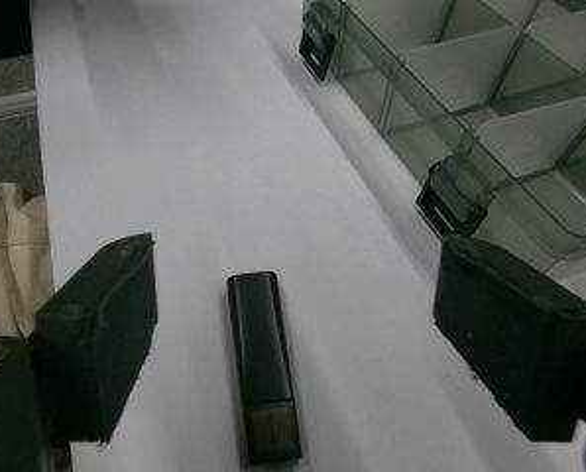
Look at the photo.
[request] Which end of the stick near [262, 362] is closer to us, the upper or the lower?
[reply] the lower end
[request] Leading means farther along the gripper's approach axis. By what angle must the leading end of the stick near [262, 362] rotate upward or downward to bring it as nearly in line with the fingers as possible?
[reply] turn it downward by 39°
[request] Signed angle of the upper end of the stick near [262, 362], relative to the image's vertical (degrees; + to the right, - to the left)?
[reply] -7
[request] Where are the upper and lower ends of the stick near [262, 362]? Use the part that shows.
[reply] [250, 272] and [276, 463]
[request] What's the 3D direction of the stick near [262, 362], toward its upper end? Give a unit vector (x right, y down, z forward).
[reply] (-0.17, -0.83, 0.53)
